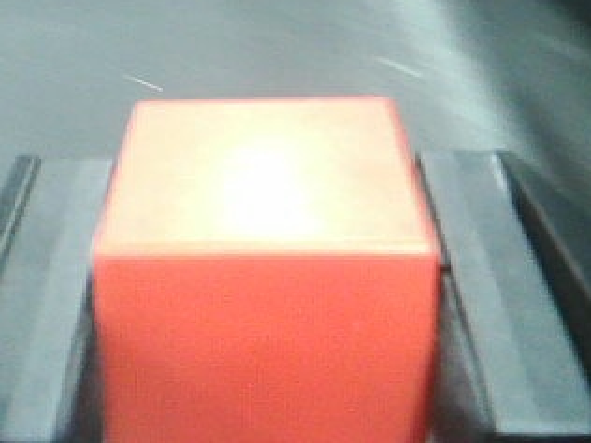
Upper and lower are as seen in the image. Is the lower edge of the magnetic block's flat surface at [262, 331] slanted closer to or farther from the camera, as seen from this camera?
farther from the camera
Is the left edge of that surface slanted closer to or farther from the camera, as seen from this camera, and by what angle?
closer to the camera by 1 deg
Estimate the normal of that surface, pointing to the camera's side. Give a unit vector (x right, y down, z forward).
[0.05, 0.47, -0.88]
